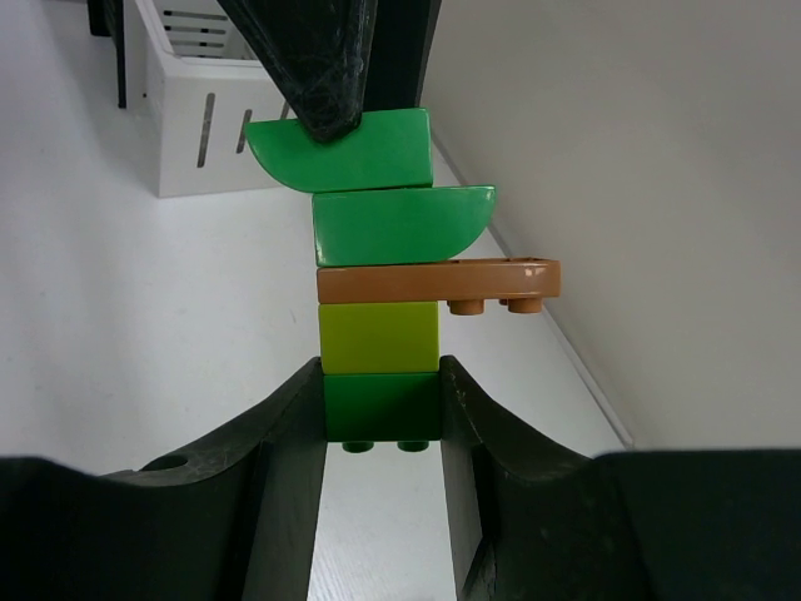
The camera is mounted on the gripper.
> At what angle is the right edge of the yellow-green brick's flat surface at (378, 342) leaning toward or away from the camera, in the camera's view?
2° toward the camera
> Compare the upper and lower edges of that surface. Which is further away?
the lower edge
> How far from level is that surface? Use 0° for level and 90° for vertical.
46°
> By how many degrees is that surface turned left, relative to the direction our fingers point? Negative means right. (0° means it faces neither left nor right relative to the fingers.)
-1
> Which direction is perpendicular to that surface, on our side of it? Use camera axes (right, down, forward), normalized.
(0.01, 0.14, -0.99)
